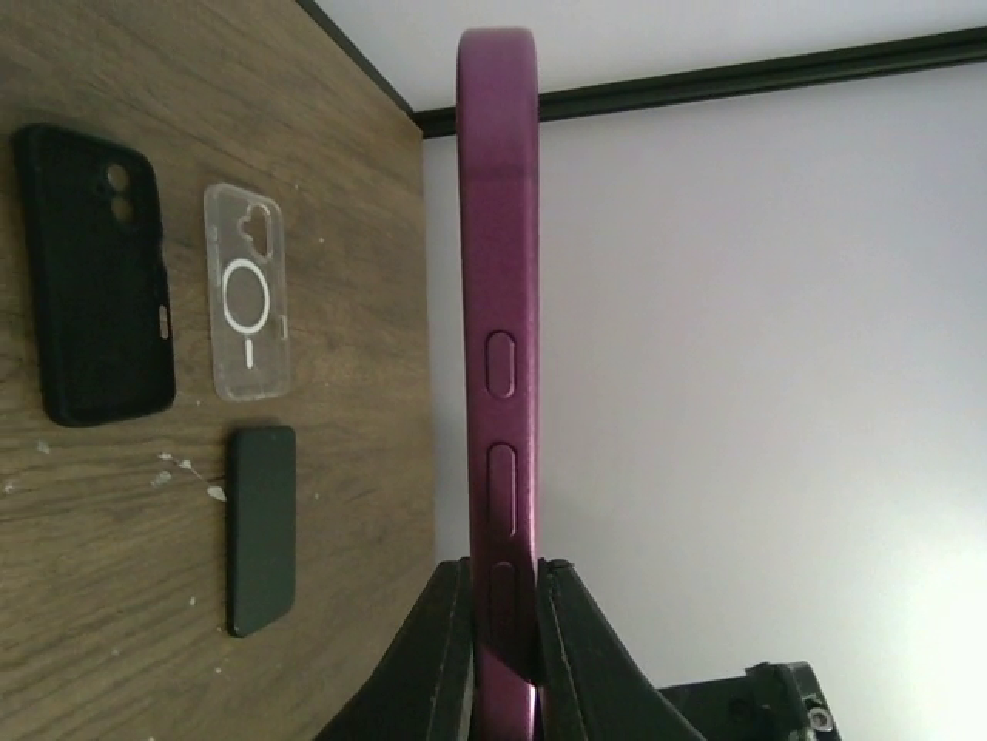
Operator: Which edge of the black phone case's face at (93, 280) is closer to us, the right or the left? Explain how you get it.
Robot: Normal (right, down, forward): [0.96, -0.05, -0.26]
Result: left
